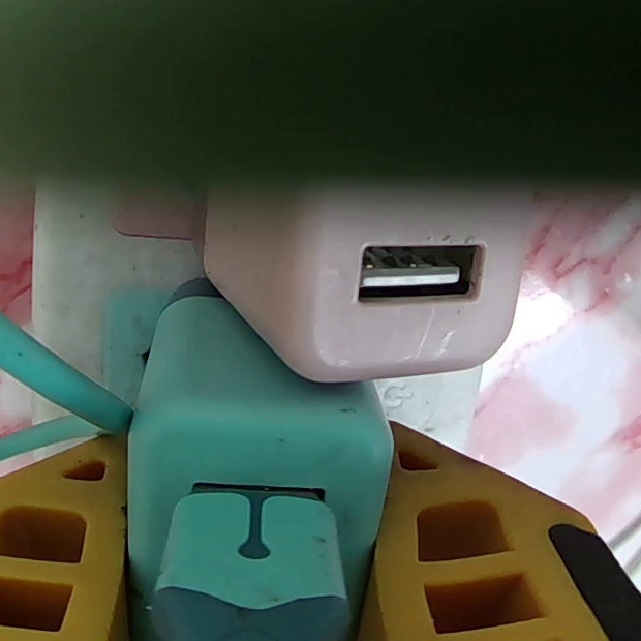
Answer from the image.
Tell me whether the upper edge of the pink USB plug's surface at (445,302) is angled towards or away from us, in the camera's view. towards us
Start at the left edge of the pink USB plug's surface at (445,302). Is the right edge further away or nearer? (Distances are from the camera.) further away
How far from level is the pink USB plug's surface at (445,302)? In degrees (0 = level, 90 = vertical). 5°
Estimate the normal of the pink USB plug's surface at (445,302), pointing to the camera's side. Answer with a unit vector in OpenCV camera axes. [0.15, 0.36, -0.92]
